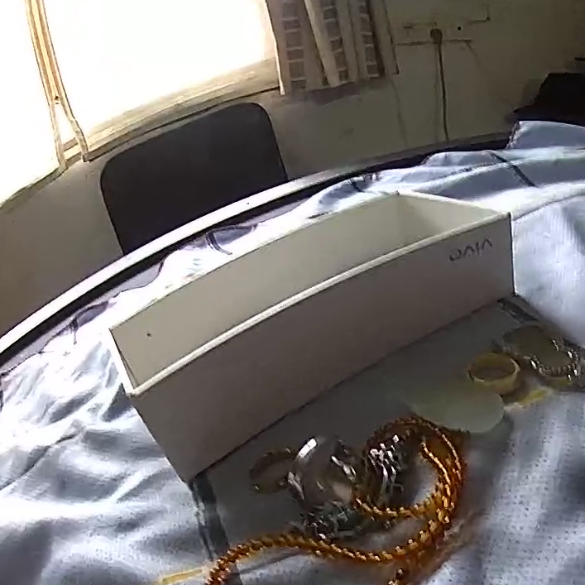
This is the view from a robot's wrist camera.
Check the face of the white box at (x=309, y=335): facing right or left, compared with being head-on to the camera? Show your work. Normal (right, down, forward): [0.41, 0.22, -0.88]
Result: Right.
